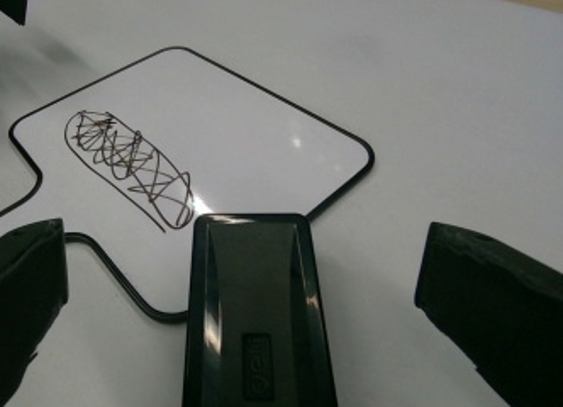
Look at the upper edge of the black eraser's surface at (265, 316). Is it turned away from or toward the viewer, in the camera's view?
away
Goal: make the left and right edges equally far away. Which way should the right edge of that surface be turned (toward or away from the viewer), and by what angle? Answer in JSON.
{"turn": "toward", "degrees": 4}
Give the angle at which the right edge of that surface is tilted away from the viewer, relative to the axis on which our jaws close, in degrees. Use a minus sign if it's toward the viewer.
-5
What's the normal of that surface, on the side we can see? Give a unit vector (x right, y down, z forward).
x=0.08, y=-0.62, z=-0.78
